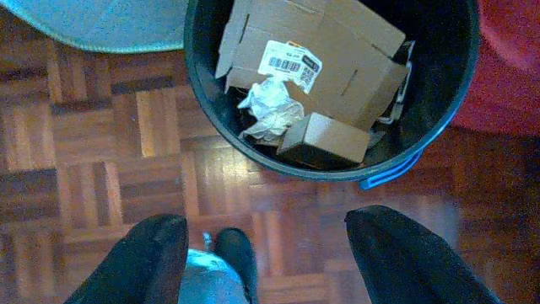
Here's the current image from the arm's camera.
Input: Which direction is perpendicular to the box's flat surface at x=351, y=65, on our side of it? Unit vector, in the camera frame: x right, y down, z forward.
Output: [-0.72, 0.18, -0.67]
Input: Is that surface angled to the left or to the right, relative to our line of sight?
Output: to the left
